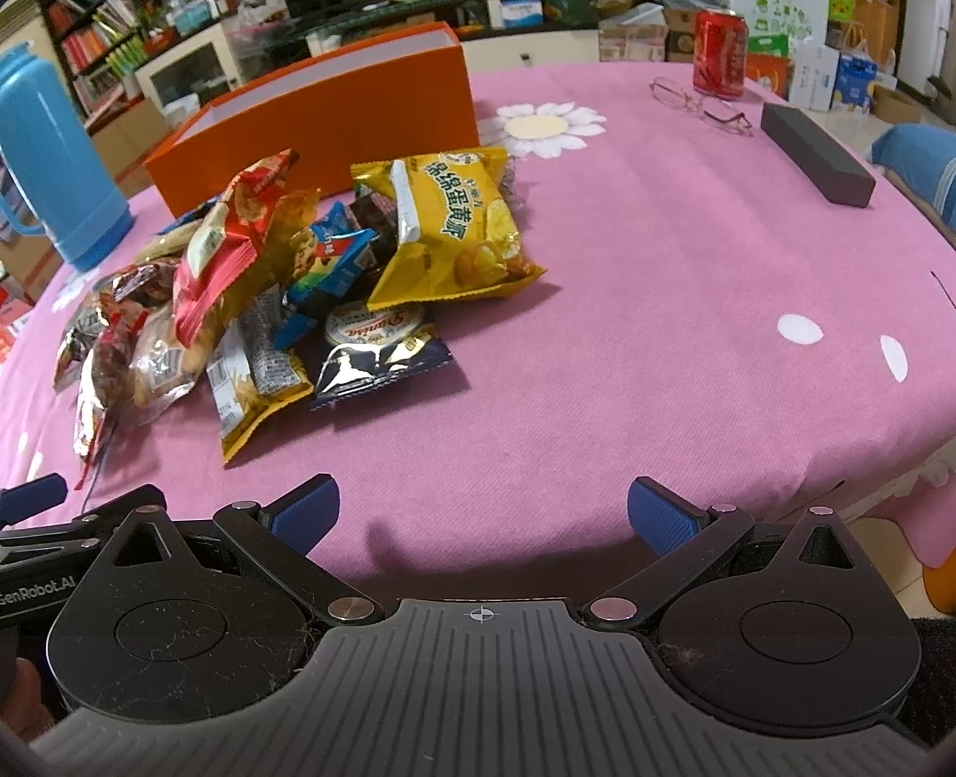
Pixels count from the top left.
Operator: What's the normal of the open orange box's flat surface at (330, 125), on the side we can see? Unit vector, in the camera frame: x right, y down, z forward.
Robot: [0.00, 0.81, -0.58]
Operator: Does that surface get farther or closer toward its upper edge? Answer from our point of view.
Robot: Closer.
